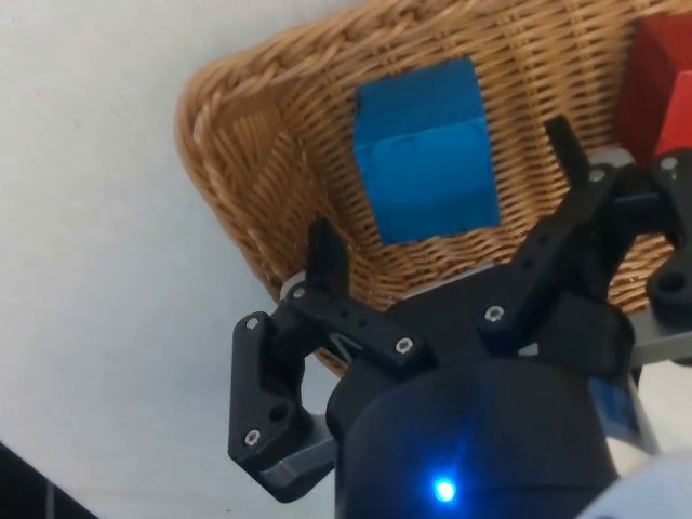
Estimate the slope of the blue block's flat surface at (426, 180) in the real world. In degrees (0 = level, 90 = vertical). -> 1°
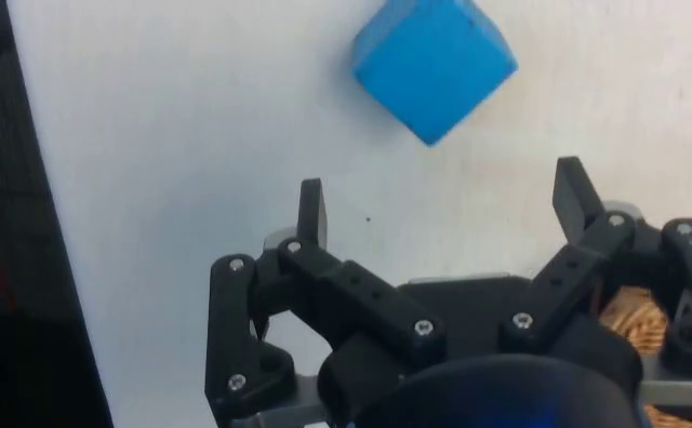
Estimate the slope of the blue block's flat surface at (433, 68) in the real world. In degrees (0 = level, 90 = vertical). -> 0°
